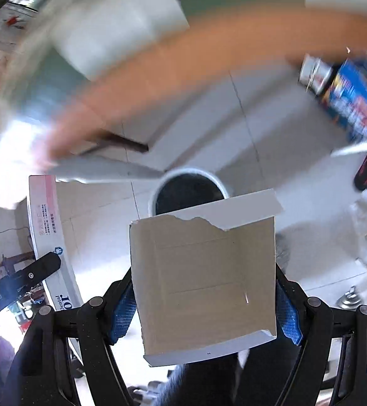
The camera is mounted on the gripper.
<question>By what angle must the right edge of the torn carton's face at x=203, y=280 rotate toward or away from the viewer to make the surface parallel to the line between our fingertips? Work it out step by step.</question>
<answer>Normal (right, down, forward): x=-0.03, y=-0.31, z=-0.95
Line between the fingertips: x=0.99, y=0.00, z=-0.11
Result: Turn it toward the viewer by 4 degrees.</answer>
